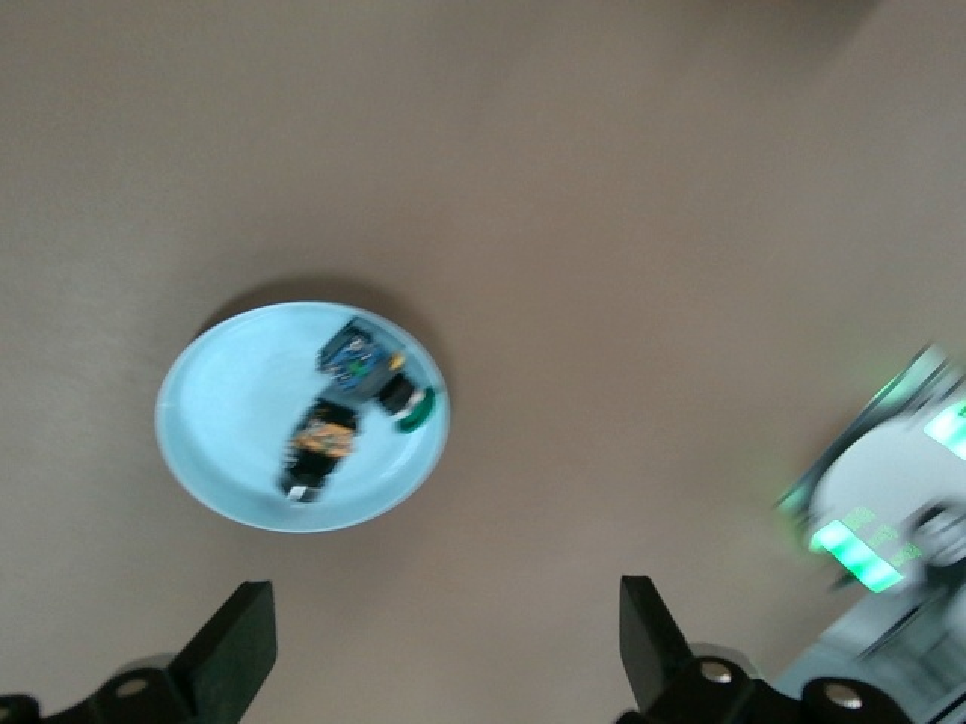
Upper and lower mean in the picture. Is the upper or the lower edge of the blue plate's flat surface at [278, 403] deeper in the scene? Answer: lower
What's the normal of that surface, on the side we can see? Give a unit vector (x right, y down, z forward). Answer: [0.22, 0.47, -0.86]
